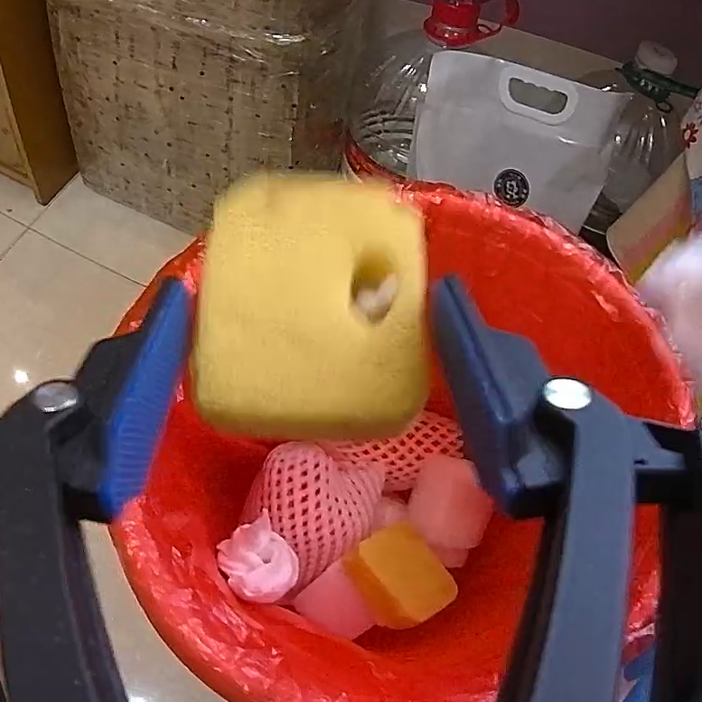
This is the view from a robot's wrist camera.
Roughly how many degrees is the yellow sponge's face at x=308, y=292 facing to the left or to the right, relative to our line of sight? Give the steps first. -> Normal (right, down, forward): x=0.13, y=-0.38, z=-0.92
Result: Right by 5°
